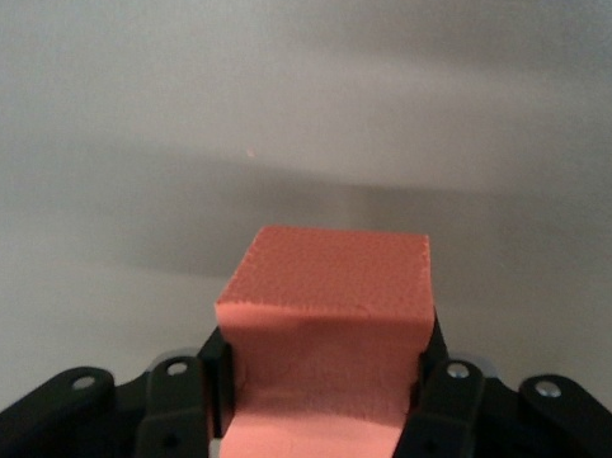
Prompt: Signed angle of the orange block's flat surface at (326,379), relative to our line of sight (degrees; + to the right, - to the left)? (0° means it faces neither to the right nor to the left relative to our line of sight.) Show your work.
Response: Normal (right, down, forward): x=-0.16, y=0.46, z=-0.87
Result: -9

